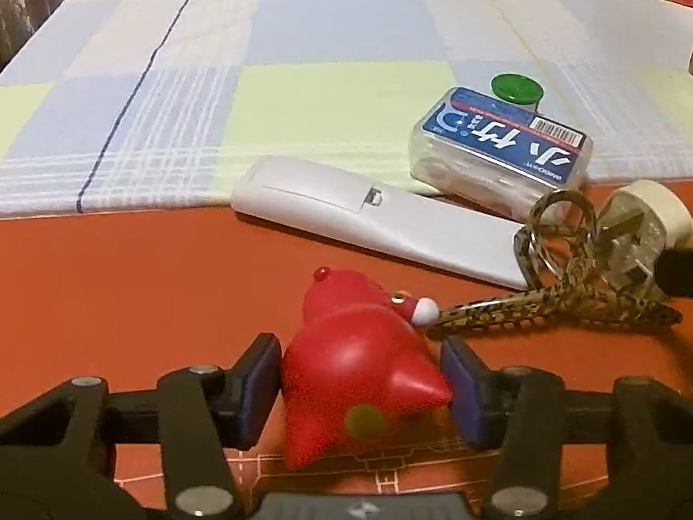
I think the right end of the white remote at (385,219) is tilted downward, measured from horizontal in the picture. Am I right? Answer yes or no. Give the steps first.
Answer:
Ends: right (534,262); left (236,175)
Result: Yes.
